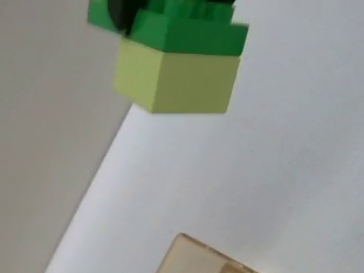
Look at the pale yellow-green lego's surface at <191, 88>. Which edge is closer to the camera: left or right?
the left edge
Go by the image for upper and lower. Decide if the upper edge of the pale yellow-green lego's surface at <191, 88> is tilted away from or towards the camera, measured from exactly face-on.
towards the camera
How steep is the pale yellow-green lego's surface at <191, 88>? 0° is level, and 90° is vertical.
90°
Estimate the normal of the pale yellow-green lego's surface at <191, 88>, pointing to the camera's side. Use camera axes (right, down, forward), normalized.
x=0.51, y=0.32, z=-0.79
